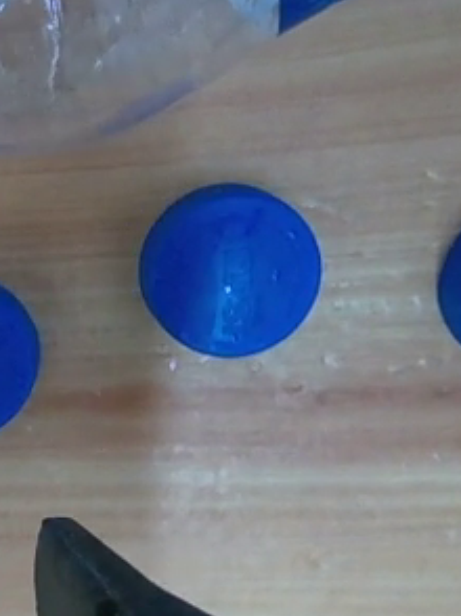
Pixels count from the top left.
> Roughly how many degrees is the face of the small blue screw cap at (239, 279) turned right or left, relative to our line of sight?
10° right.
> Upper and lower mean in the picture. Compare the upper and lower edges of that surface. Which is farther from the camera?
Lower.
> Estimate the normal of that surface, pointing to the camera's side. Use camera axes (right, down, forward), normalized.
x=0.16, y=0.18, z=-0.97
